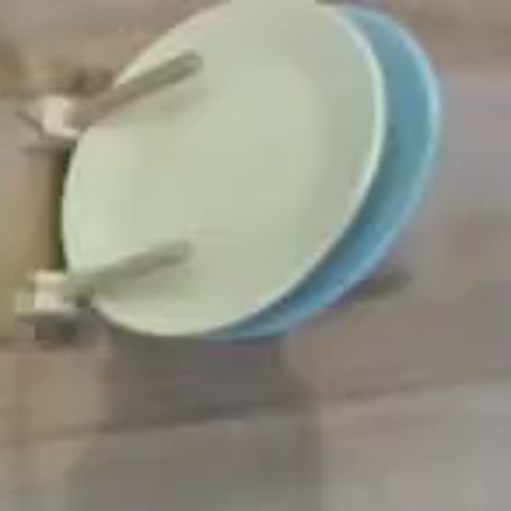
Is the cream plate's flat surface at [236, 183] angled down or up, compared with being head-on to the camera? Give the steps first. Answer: Normal (right, down, forward): (-0.52, -0.22, -0.82)
Result: up
